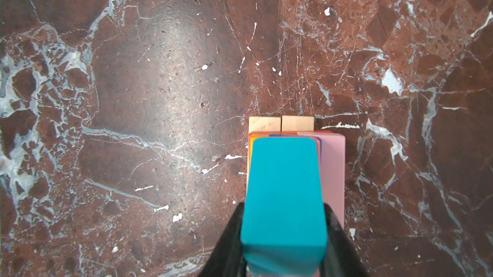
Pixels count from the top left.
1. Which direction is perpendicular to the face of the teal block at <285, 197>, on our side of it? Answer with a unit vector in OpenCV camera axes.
(-0.11, -0.64, -0.76)
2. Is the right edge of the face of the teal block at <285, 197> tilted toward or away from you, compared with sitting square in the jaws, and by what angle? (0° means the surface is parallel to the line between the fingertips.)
0°.
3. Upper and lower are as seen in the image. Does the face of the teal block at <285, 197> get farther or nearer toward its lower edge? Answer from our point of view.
Nearer.
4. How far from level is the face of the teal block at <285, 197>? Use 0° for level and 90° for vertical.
48°.
